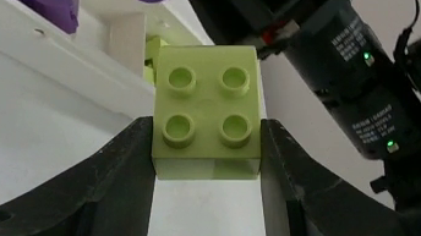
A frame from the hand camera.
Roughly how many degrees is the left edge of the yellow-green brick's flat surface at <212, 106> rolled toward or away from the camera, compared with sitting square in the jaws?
toward the camera by 7°
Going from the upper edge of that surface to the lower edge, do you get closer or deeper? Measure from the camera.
closer
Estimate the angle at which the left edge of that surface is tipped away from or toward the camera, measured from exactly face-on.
toward the camera by 4°
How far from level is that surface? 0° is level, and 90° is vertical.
61°
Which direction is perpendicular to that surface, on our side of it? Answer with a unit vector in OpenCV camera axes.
[0.07, -0.30, -0.95]
